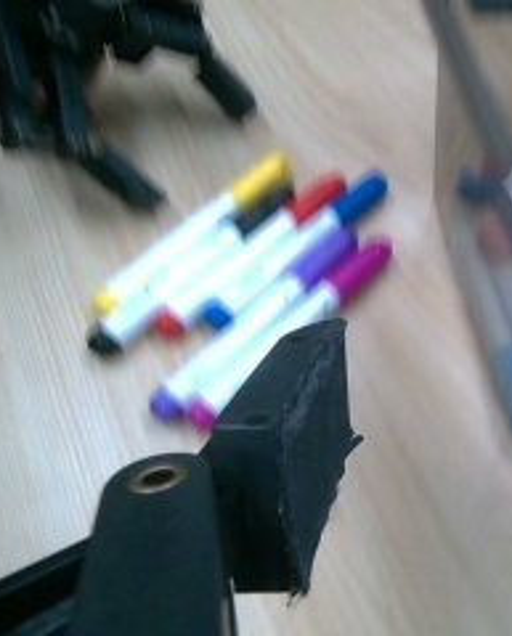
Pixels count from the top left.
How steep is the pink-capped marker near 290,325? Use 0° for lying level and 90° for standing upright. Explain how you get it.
Ends: right 390,245; left 181,414
Axis, left to right (right, down, forward): [0.74, -0.60, 0.31]
Up: [-0.13, -0.58, -0.80]
Result: 0°
